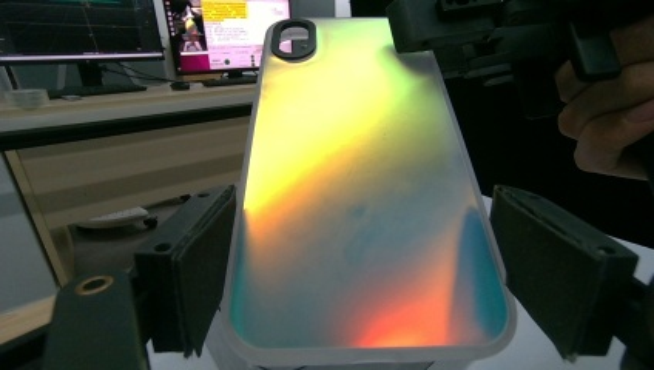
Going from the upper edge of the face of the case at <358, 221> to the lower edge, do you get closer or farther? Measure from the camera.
closer

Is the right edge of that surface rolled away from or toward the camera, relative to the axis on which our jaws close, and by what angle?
0°

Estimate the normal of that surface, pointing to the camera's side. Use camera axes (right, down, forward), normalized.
[0.00, -0.50, -0.87]

